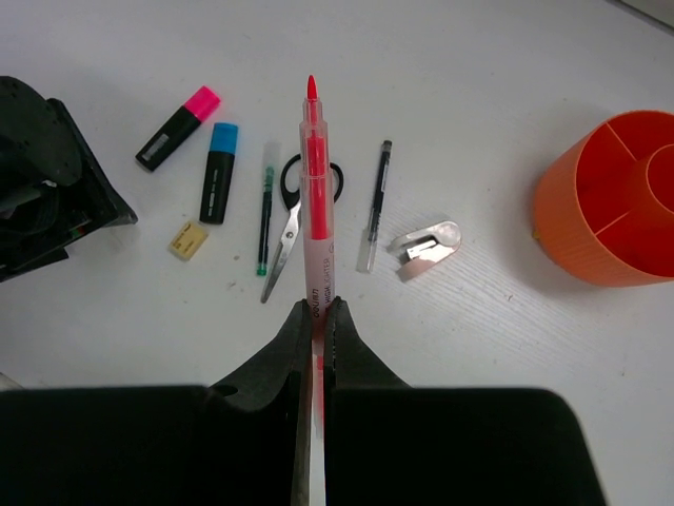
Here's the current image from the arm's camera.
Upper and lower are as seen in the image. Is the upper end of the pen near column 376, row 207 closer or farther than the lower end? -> farther
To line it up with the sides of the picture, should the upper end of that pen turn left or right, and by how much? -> turn it 10° left
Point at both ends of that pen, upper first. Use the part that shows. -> column 388, row 140 and column 365, row 272
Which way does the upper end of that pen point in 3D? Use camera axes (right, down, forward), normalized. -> [0.19, -0.96, 0.19]
